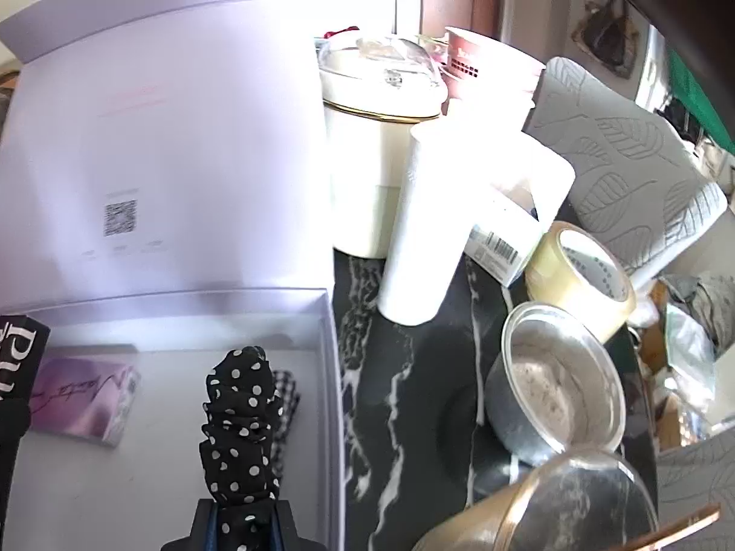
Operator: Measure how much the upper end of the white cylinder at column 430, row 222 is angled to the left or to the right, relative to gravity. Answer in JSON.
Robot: {"direction": "left", "degrees": 4}
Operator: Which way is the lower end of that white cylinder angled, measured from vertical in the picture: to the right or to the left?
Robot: left
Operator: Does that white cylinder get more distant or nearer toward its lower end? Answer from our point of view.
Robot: more distant
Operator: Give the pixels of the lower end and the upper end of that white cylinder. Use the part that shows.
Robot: column 404, row 325 and column 448, row 119
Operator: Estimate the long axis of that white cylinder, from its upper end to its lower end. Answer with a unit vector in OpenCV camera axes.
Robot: [-0.10, 0.71, 0.70]
